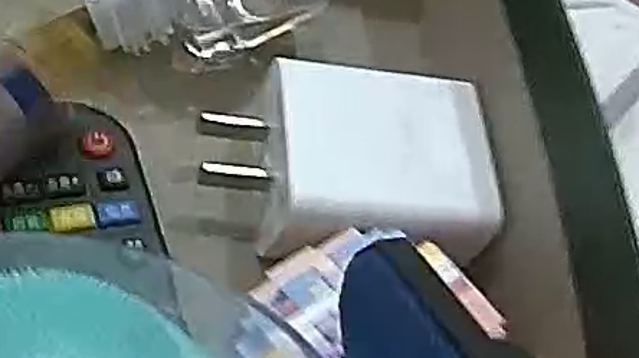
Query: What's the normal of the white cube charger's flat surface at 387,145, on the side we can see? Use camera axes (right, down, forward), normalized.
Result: [0.35, -0.54, -0.76]
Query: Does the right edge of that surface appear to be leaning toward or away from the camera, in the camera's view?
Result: Away.
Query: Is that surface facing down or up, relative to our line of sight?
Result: Up.
